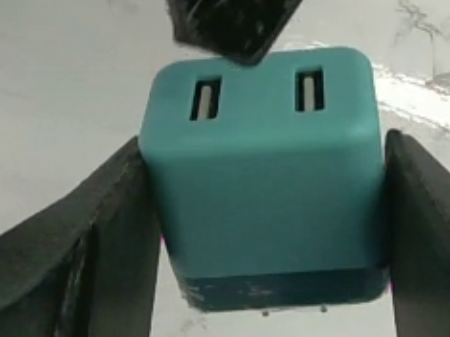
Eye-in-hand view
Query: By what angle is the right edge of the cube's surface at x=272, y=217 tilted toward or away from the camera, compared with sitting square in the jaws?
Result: 2 deg toward
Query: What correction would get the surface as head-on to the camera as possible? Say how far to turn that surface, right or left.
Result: turn it 3 deg right
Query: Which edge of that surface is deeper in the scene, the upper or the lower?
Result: lower
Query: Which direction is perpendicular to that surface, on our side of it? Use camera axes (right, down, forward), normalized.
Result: (-0.09, 0.58, -0.81)
